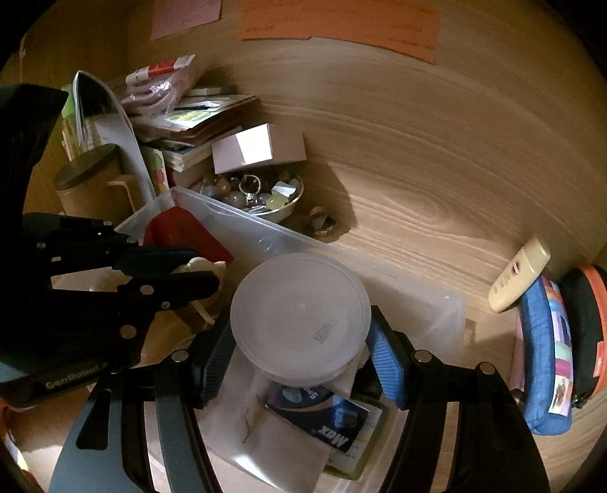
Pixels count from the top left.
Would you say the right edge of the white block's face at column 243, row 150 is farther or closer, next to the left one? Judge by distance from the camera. closer
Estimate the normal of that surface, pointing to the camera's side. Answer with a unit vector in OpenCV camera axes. [-0.42, 0.35, -0.84]
